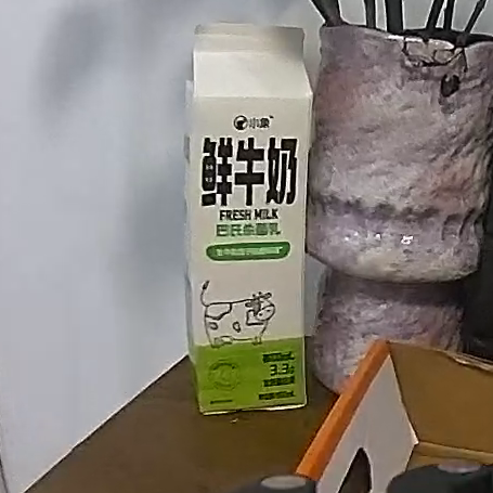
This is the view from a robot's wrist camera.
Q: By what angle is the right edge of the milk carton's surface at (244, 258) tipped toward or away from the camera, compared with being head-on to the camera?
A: 8 degrees away from the camera
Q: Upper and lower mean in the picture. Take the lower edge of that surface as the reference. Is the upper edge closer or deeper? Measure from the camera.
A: closer
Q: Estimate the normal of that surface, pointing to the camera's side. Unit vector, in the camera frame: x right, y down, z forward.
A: (0.13, 0.29, -0.95)
